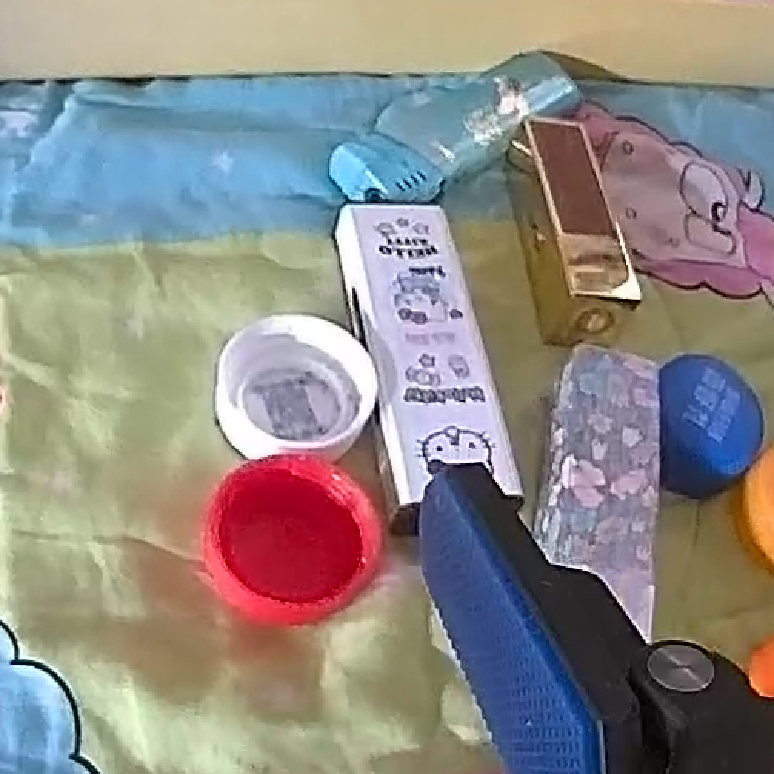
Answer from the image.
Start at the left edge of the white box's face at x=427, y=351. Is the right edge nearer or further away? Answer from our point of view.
Further away.
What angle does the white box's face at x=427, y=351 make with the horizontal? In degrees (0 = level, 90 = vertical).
1°.
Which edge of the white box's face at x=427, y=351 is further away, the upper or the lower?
Upper.
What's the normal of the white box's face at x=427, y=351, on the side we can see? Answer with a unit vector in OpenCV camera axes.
(0.22, -0.56, -0.80)
